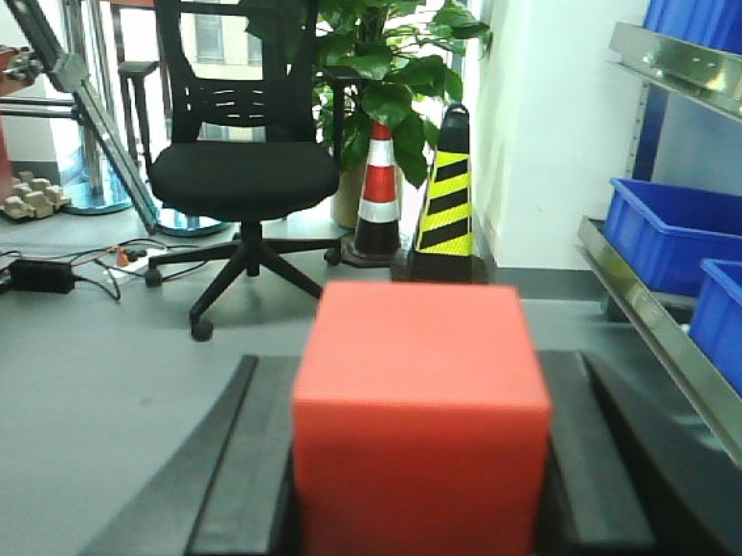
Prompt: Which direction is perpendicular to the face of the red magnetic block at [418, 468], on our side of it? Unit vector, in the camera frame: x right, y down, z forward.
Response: (-0.04, 0.45, -0.89)

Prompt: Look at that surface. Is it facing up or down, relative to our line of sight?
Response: down

